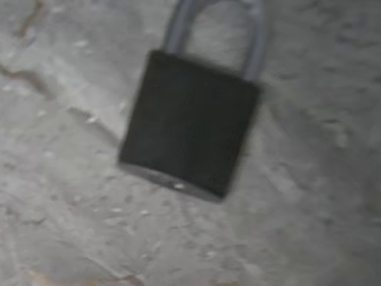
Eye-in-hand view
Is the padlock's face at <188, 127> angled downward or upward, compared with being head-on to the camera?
upward
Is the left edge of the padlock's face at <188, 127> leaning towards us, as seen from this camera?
yes
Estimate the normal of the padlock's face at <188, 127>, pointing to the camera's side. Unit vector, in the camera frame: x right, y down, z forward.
x=0.15, y=-0.26, z=-0.95
